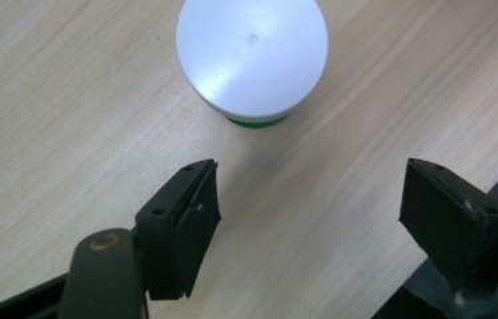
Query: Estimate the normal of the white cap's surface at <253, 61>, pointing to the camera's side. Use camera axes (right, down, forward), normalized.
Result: x=-0.03, y=0.05, z=-1.00
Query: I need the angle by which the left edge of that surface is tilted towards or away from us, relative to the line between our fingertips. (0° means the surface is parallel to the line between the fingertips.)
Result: 5 degrees towards
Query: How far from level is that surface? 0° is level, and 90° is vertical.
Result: 2 degrees
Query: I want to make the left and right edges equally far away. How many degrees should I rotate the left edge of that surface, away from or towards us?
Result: Turn it 1 degree towards us
